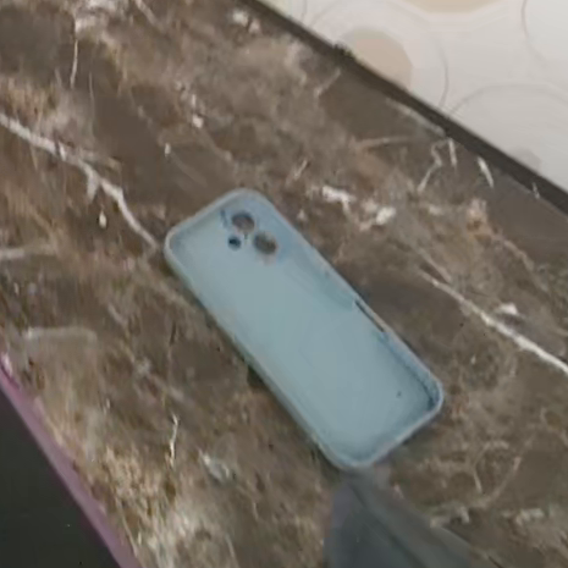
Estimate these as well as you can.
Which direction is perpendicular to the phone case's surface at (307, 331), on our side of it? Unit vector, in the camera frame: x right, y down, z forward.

(0.26, -0.51, -0.82)

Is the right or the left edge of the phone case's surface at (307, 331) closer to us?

the left edge

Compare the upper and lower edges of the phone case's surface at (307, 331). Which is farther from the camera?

the upper edge

